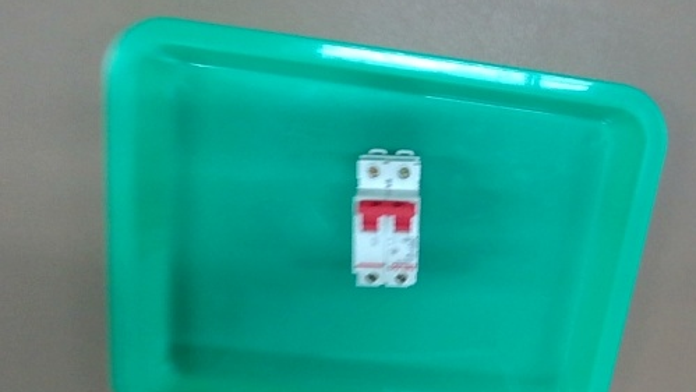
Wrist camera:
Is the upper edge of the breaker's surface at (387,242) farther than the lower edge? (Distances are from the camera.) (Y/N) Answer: N
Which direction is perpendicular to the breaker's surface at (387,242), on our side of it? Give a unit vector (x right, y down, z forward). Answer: [-0.09, 0.25, -0.97]
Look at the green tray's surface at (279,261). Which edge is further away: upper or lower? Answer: lower
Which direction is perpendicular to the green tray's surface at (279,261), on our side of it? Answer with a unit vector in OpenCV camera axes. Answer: [-0.12, 0.21, -0.97]
